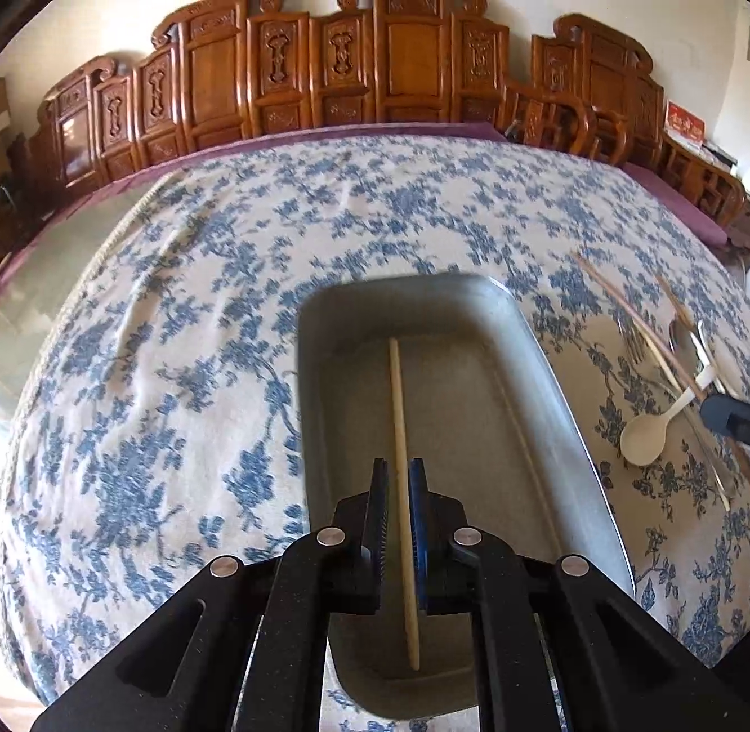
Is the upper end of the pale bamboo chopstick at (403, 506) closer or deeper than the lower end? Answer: Deeper
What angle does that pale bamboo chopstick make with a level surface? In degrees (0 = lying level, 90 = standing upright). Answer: 0 degrees
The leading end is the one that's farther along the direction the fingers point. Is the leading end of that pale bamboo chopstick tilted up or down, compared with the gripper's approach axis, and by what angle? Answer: 41 degrees up
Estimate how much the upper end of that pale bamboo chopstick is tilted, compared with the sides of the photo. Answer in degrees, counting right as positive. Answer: -3
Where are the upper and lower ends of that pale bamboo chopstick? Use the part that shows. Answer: (394, 337) and (413, 671)
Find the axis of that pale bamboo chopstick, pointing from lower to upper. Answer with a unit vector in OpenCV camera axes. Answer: x=-0.01, y=-0.80, z=0.60
